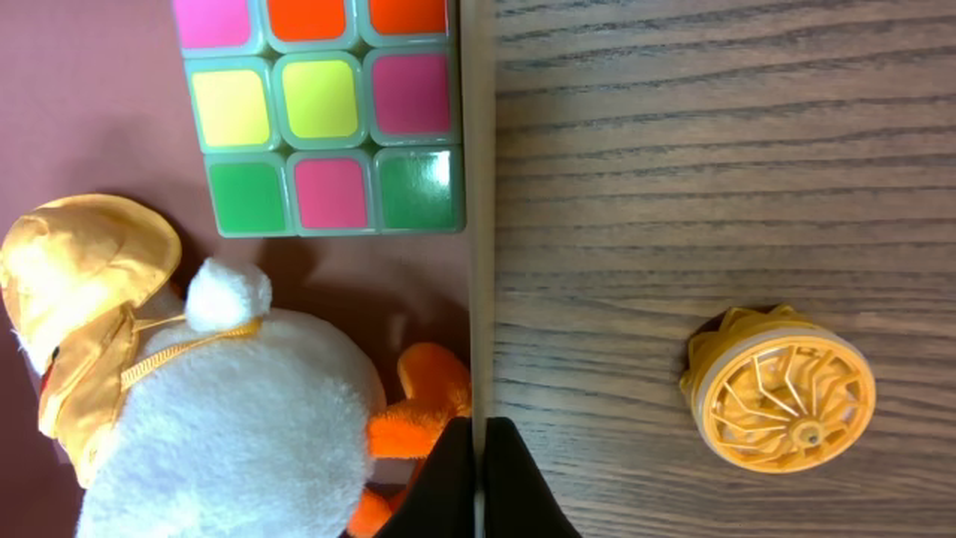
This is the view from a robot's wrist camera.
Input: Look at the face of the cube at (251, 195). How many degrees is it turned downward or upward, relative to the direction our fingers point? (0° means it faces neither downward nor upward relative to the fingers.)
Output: 6 deg up
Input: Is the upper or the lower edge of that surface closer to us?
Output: Upper
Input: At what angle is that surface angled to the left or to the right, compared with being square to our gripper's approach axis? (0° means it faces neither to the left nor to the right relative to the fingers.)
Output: 0 deg
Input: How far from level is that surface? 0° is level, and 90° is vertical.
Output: 5 deg
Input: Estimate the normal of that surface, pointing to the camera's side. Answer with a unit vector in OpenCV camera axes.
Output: x=0.00, y=0.32, z=-0.95
